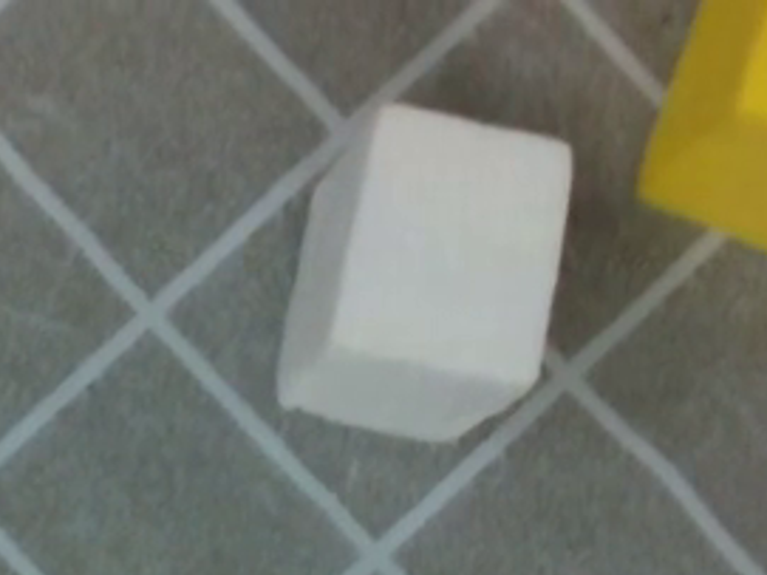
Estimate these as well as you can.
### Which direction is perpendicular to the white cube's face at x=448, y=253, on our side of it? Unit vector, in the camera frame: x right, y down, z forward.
[0.24, -0.33, -0.92]

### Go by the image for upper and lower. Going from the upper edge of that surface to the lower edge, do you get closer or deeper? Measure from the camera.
Closer.

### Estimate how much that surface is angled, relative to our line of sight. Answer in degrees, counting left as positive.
-17

